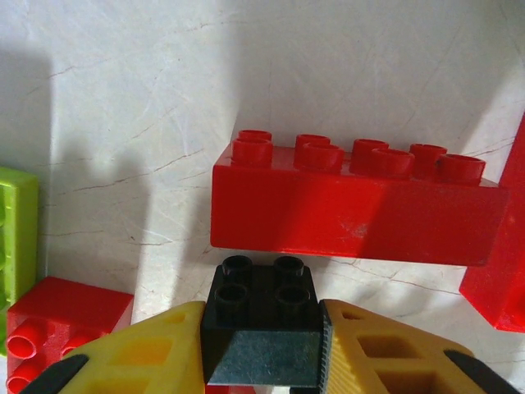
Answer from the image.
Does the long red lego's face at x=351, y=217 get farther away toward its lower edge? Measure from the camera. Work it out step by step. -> Normal (right, down, forward): [-0.02, 0.32, -0.95]
Result: Yes.
